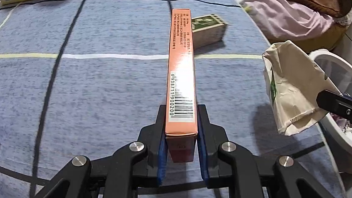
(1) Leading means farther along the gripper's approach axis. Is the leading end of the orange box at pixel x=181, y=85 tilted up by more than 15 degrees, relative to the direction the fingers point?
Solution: yep
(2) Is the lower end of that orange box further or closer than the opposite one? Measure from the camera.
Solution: closer
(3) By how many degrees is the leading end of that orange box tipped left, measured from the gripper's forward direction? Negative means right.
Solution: 0
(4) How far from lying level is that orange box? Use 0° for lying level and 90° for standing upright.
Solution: 5 degrees
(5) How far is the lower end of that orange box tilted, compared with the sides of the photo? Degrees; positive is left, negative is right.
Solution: 0
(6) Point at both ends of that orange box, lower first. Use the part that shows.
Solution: x=181, y=162 and x=181, y=8
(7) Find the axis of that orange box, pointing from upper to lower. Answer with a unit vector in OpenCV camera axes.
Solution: x=-0.01, y=0.88, z=-0.48
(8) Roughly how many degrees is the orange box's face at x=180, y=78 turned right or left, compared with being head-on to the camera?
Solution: left by 1 degree
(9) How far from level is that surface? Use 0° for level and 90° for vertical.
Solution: 11 degrees
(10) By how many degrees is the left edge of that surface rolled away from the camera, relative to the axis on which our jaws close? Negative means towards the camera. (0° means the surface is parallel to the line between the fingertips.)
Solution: 1
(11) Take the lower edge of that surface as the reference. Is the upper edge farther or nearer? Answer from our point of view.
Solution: farther
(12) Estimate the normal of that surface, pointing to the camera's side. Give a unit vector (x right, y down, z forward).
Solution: x=-0.03, y=-0.51, z=-0.86
